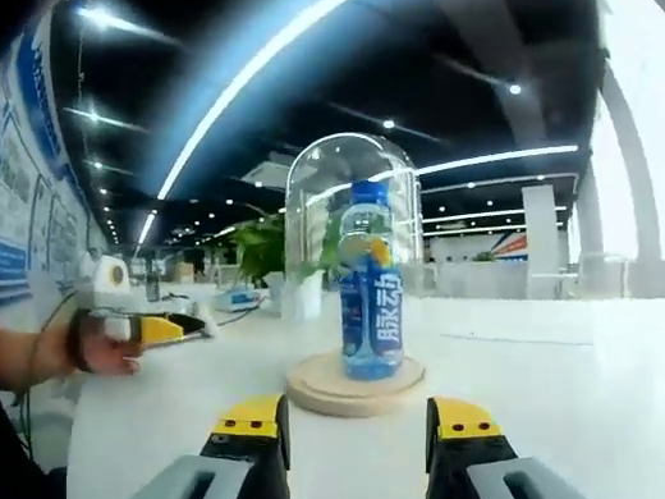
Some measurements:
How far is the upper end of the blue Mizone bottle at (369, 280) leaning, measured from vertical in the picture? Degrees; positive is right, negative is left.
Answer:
-3
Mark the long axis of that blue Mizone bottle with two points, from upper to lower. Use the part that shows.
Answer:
(363, 180) and (374, 379)
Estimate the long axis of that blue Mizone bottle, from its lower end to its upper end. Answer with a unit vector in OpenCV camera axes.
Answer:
x=-0.05, y=-1.00, z=0.08
